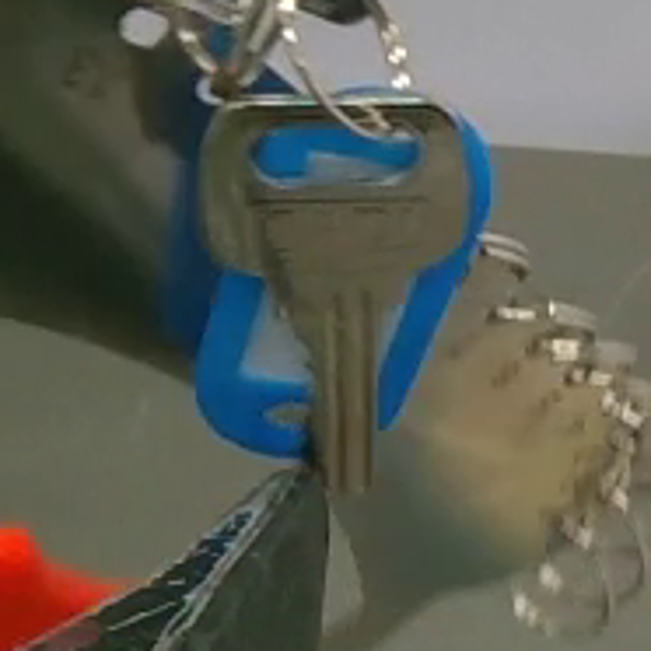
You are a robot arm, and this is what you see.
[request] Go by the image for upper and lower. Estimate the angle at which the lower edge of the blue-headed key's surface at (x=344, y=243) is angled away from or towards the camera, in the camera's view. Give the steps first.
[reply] Normal (right, down, forward): x=0.03, y=0.51, z=-0.86
Result: 28° away from the camera
